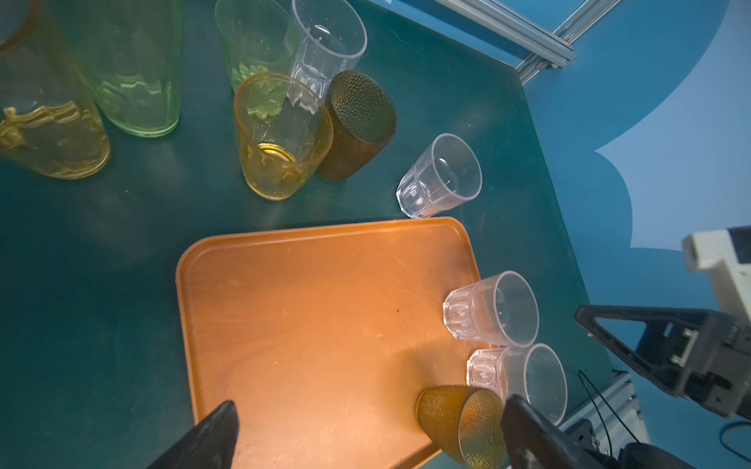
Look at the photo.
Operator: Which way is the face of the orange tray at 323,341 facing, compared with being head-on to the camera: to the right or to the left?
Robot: to the right
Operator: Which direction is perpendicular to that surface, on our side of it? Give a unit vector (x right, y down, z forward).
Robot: [0.48, -0.31, -0.82]
